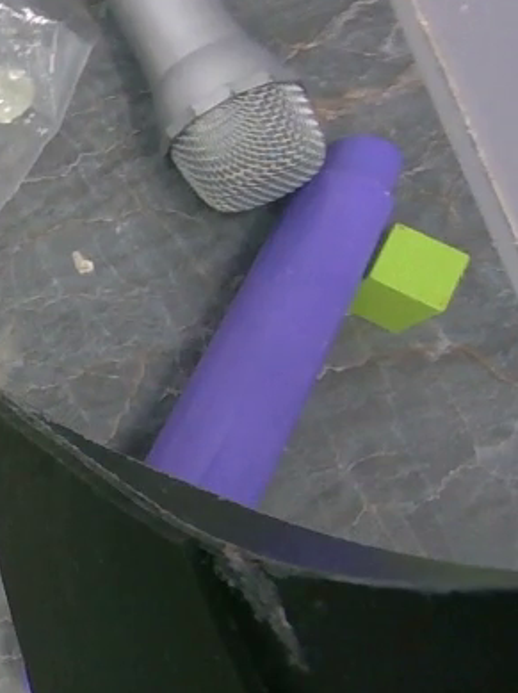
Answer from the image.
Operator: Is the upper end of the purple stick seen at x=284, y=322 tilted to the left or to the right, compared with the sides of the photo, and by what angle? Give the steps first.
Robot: Ends: upper x=379, y=138; lower x=198, y=488
Result: Right by 27 degrees
